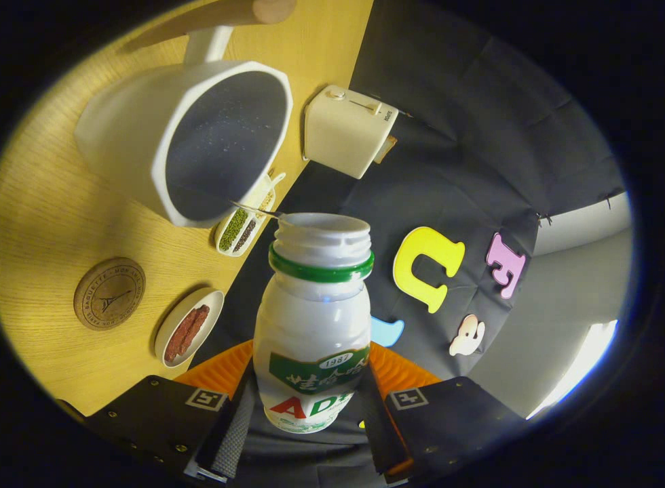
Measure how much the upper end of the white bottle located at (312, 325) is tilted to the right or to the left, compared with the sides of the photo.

9 degrees right

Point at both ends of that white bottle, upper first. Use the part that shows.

(328, 214) and (294, 432)

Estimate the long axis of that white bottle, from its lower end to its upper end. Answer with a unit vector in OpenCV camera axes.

[0.12, -0.99, -0.05]

